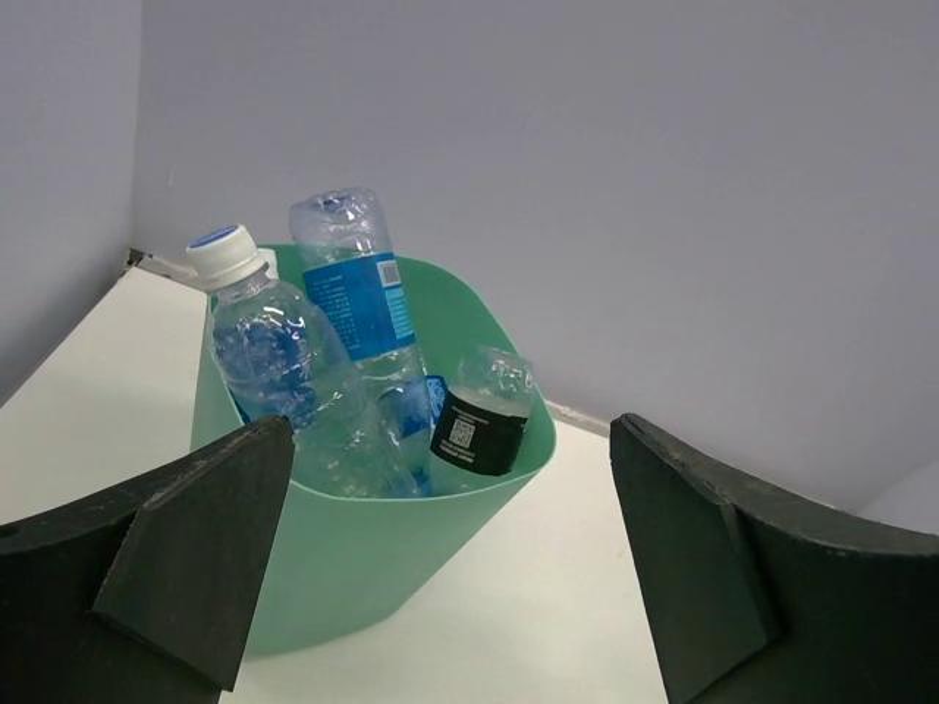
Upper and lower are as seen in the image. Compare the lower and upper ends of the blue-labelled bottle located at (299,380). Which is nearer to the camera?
the upper end

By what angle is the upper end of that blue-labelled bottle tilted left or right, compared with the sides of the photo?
34° left

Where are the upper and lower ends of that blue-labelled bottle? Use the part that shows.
(202,237) and (390,513)

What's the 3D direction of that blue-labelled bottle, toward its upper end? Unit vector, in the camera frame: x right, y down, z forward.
[-0.34, -0.77, -0.54]

